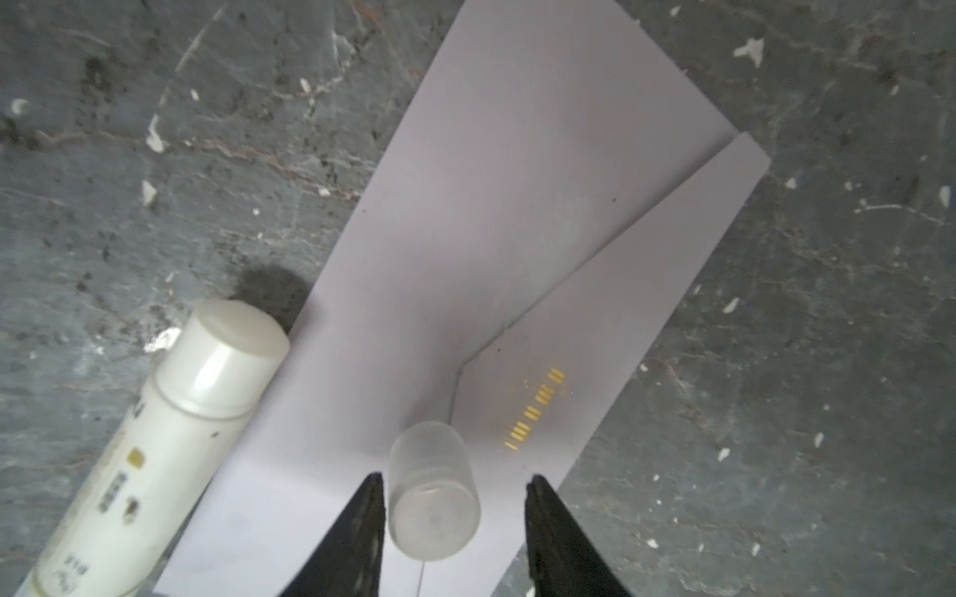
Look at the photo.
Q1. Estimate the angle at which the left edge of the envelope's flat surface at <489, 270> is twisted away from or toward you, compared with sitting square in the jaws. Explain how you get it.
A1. Normal (right, down, forward): (0.22, 0.21, -0.95)
Line between the fingertips: (1.00, 0.00, 0.07)
Result: 9 deg toward me

